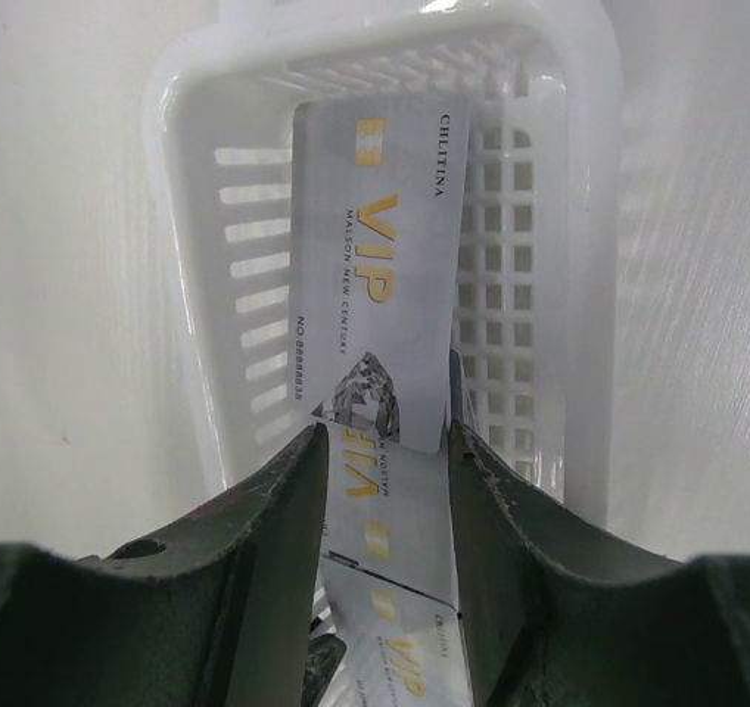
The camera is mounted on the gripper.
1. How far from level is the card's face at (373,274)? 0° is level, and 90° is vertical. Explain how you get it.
Normal (right, down, forward): [-0.51, 0.23, -0.83]
Up: [-0.43, 0.30, -0.85]
Result: 6°.
